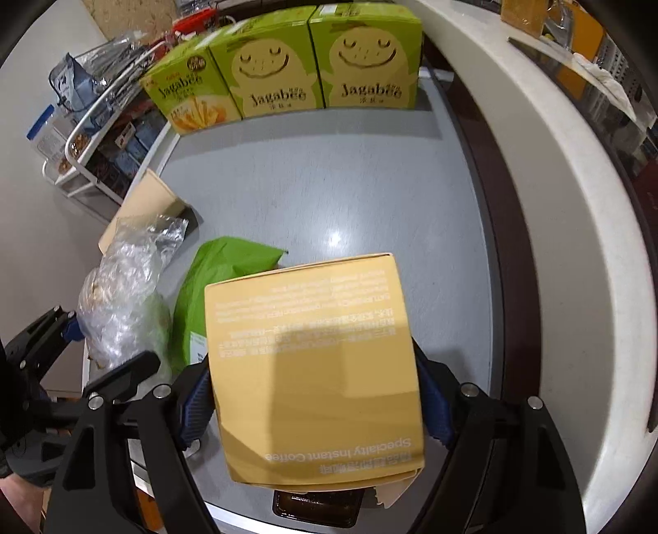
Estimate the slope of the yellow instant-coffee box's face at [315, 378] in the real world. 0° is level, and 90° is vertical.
3 degrees

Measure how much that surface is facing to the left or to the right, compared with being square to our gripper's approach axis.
To the left by 9 degrees

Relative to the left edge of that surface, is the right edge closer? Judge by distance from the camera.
Yes

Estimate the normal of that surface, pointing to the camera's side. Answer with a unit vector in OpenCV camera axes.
x=-0.09, y=-0.31, z=-0.95

